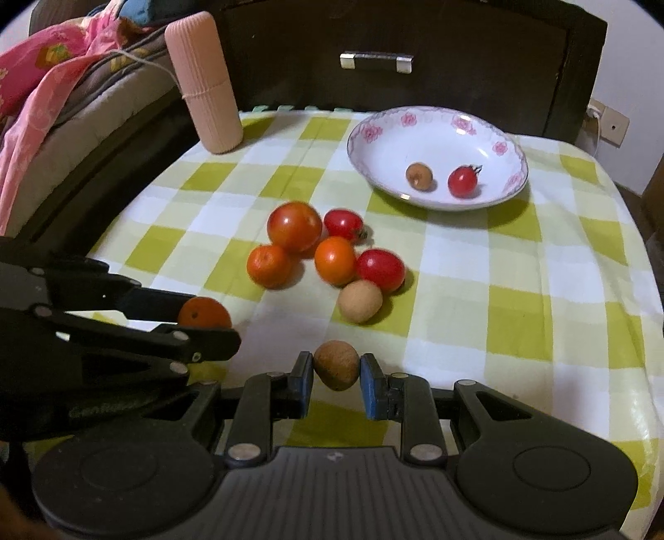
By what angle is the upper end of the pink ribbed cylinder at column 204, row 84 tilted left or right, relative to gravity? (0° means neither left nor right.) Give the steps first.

Ends: upper column 182, row 18; lower column 228, row 150
Axis, lower to upper (right, down, forward): x=-0.10, y=-0.56, z=-0.82
Up: x=-0.10, y=-0.58, z=-0.81
Result: 0 degrees

